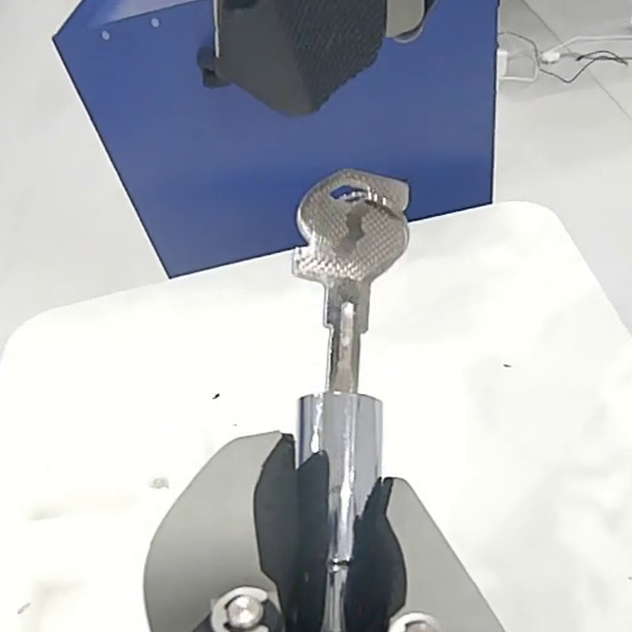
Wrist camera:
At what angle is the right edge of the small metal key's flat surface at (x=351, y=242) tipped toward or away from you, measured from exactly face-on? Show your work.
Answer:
Normal (right, down, forward): [0.01, -0.33, -0.94]
Result: Away from me by 4 degrees.
